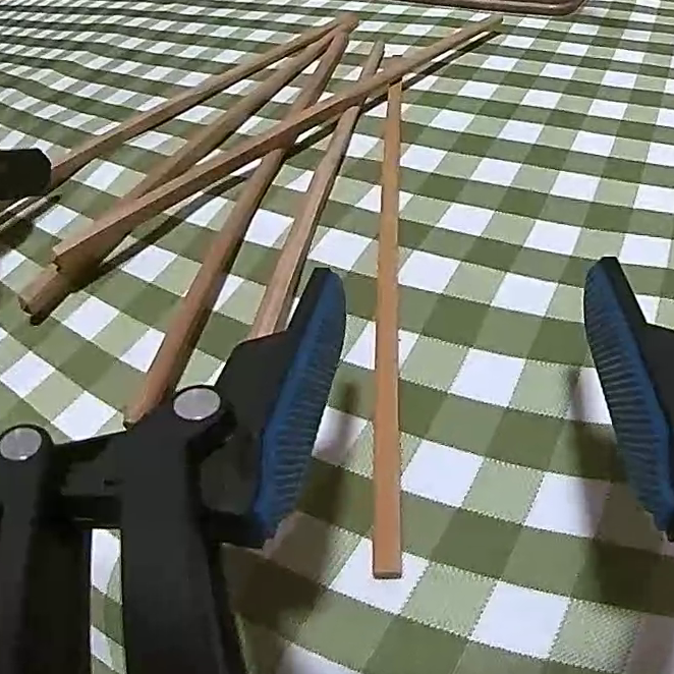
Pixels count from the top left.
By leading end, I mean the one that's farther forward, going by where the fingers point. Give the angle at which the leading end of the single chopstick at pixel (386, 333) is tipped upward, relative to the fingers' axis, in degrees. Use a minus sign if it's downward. 17
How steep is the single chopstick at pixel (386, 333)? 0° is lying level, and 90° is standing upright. 1 degree
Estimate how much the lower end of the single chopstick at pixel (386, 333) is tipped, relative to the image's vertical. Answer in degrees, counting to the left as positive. 1
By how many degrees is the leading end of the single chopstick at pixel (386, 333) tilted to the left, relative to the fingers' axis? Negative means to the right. 4
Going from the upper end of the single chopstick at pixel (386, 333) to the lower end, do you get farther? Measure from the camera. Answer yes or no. no
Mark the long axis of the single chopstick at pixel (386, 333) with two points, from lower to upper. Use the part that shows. (387, 579) and (393, 82)
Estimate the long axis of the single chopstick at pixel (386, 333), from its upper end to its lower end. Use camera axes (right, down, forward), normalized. [-0.08, 0.77, -0.63]
